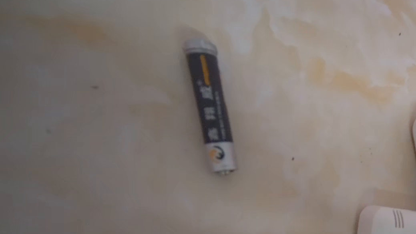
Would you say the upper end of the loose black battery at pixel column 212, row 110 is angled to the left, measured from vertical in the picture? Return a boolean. true
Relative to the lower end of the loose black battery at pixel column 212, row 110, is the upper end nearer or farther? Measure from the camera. farther
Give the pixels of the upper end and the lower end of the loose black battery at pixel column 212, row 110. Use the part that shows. column 197, row 37 and column 225, row 173
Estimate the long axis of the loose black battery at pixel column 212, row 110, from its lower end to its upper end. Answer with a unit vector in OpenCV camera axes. x=-0.11, y=-0.98, z=0.19
